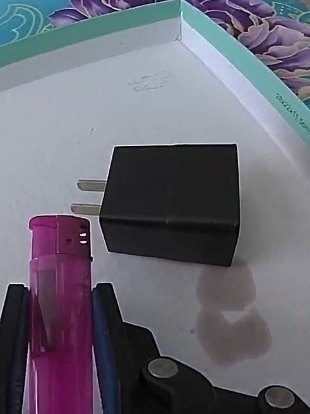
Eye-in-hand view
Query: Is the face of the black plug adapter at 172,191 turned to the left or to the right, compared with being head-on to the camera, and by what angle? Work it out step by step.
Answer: Normal (right, down, forward): [-0.08, -0.52, -0.85]
Result: To the left by 3 deg
